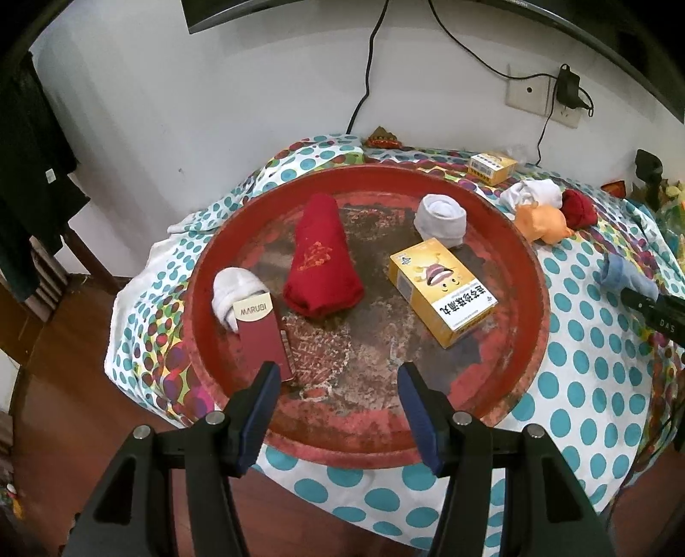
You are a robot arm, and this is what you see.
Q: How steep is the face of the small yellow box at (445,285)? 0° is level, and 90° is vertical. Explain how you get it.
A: Normal (right, down, forward): [-0.11, -0.65, -0.76]
Up: [-0.10, -0.64, -0.77]
Result: 1°
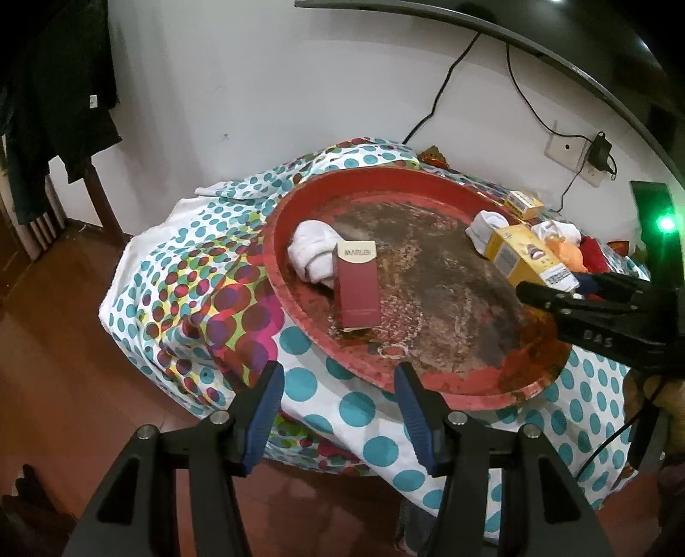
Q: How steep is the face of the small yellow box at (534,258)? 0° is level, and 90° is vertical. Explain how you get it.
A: Normal (right, down, forward): [0.03, -0.66, -0.75]
Up: [0.08, -0.68, -0.73]
Result: 4°
